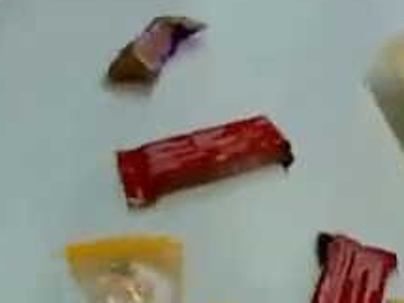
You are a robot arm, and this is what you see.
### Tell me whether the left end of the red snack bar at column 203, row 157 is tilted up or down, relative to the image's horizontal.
Down

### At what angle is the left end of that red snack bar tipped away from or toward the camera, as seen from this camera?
7° toward

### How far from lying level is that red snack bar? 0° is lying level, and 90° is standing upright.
2°

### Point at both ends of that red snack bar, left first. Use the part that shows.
column 121, row 179 and column 286, row 134

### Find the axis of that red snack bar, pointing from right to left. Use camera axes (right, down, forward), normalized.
(-0.96, 0.26, -0.11)

